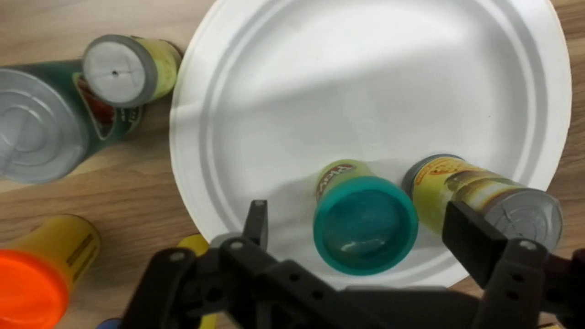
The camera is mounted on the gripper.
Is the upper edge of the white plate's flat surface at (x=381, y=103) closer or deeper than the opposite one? closer
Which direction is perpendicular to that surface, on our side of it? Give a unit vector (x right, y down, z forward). [0.04, 0.34, -0.94]
